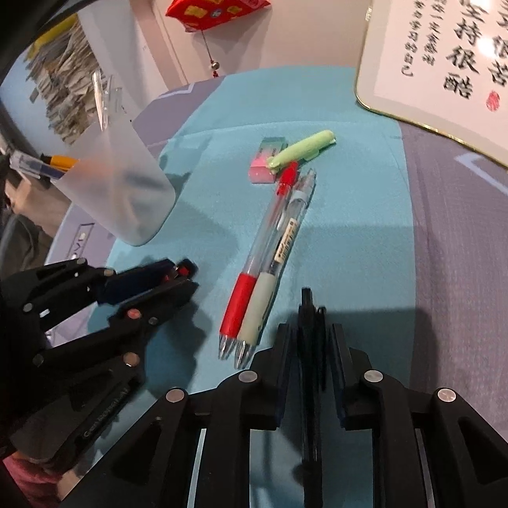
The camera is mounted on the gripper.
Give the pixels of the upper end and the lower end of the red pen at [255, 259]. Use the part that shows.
[296, 162] and [220, 358]
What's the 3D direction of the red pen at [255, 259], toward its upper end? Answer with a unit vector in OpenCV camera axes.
[0.35, -0.88, 0.32]
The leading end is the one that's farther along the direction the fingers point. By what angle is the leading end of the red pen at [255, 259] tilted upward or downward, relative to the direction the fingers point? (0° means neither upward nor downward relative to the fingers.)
54 degrees up.
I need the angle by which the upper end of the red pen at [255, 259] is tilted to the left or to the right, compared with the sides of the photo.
21 degrees right.
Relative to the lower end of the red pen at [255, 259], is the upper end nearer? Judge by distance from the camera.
No.
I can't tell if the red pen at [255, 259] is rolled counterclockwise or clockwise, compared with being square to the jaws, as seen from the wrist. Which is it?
CW.
